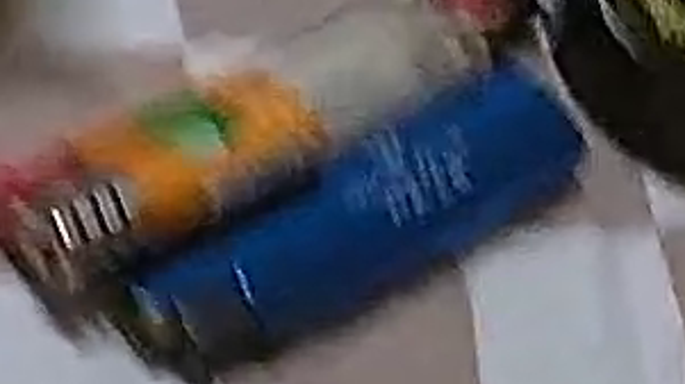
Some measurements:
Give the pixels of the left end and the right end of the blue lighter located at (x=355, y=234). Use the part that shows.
(x=137, y=357) and (x=566, y=103)
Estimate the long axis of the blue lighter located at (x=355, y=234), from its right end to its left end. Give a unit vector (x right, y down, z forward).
[-0.75, 0.40, -0.54]
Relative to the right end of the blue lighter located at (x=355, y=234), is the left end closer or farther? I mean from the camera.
Closer.
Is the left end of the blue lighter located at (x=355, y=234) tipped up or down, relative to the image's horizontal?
Down.
